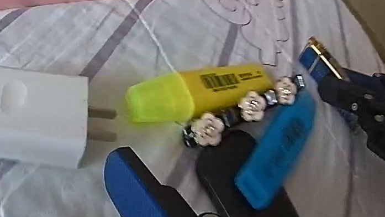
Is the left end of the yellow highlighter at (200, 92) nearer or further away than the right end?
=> Nearer
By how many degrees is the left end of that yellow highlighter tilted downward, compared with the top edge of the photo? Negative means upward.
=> 16
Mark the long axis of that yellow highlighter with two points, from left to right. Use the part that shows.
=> (127, 111) and (270, 71)
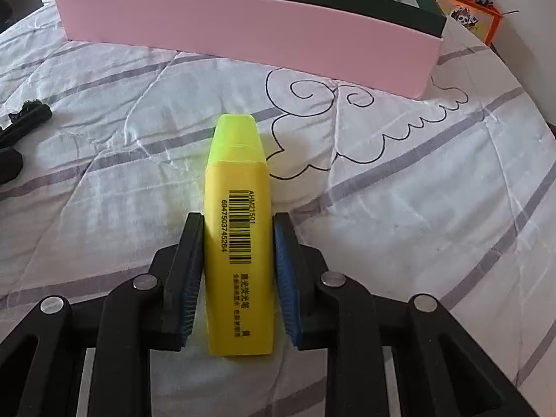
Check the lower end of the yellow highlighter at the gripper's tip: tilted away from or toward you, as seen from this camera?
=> Toward me
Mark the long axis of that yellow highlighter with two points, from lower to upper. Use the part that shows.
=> (238, 355) and (238, 114)
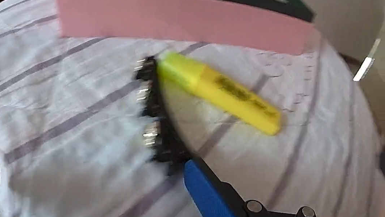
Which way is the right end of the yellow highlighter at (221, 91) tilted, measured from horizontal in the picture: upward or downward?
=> Downward
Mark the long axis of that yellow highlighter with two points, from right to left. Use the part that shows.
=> (280, 127) and (159, 58)
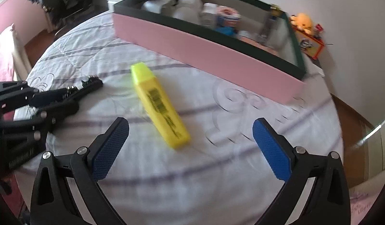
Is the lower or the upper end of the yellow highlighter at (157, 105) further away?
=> The upper end
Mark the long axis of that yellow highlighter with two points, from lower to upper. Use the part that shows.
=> (181, 146) and (136, 63)
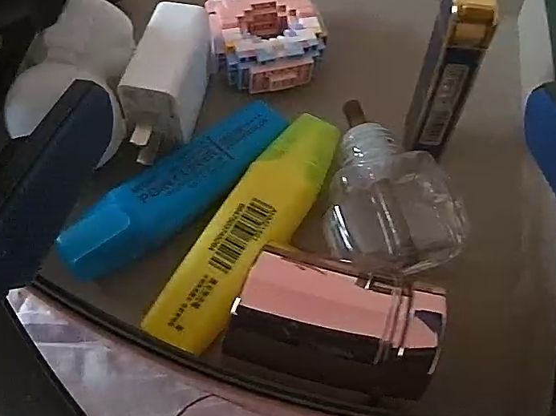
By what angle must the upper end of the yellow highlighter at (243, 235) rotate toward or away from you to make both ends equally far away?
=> Turn it 19° toward me
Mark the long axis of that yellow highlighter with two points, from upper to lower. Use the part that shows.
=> (324, 121) and (158, 342)
